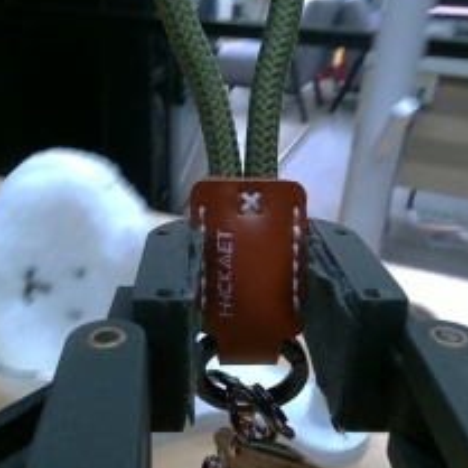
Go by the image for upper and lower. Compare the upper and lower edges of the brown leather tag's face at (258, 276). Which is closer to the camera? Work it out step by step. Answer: Normal (right, down, forward): [0.04, 0.08, -1.00]
Result: upper
